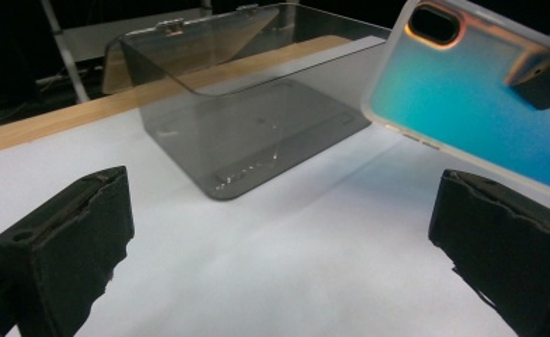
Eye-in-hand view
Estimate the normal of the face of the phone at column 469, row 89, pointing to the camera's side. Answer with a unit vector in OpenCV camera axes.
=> x=-0.08, y=0.21, z=-0.97
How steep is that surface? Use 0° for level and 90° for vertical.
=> 62 degrees
